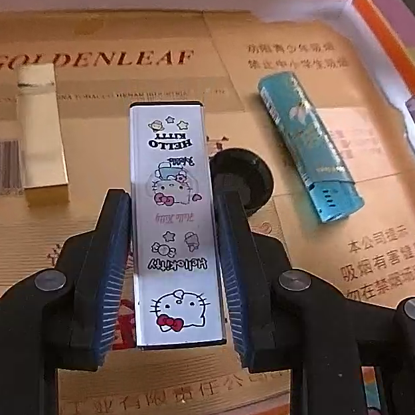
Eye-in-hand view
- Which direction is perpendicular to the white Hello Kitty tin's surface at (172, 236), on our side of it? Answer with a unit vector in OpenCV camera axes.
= (0.13, -0.28, -0.95)
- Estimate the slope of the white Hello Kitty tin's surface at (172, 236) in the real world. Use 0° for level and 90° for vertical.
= 11 degrees.
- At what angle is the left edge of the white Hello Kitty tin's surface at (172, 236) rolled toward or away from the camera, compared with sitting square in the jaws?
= 3 degrees toward.
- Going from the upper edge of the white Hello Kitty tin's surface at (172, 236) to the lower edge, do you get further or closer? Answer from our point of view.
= Closer.
